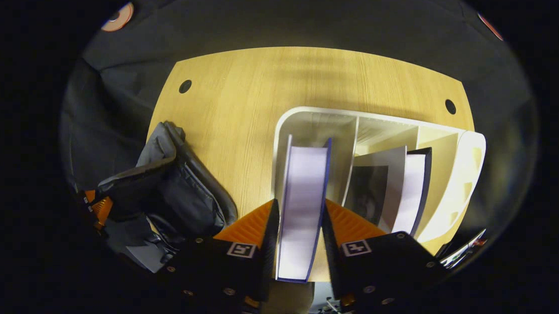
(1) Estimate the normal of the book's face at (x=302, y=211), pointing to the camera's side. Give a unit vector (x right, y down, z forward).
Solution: [-0.10, -0.05, -0.99]
